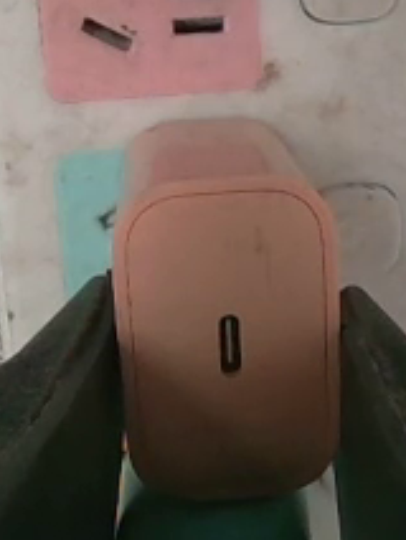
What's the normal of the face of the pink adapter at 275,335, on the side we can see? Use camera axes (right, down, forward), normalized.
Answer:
[-0.02, 0.27, -0.96]
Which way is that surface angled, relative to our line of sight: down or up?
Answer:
down
